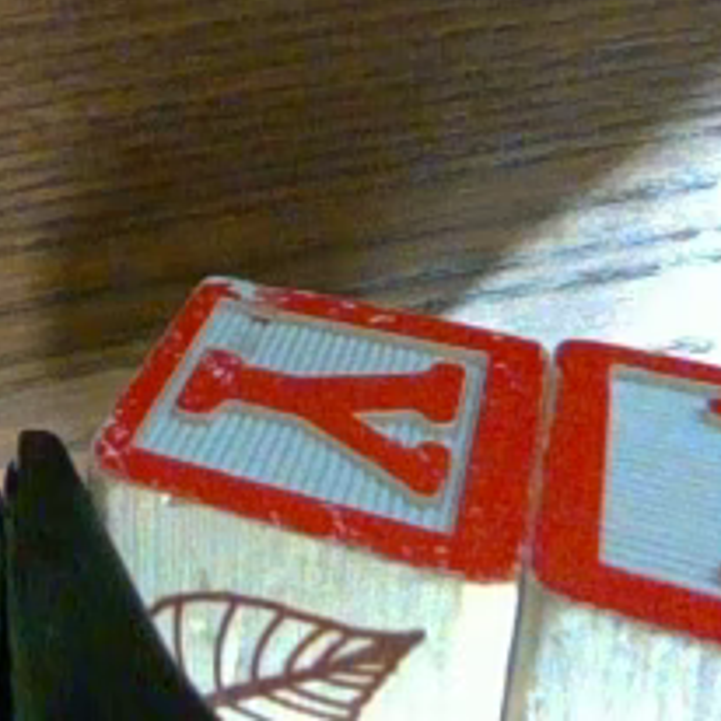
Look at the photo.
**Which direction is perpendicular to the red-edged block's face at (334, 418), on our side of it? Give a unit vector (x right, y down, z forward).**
(0.09, -0.78, -0.62)

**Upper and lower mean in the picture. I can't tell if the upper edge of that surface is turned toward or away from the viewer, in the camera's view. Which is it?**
away from the viewer

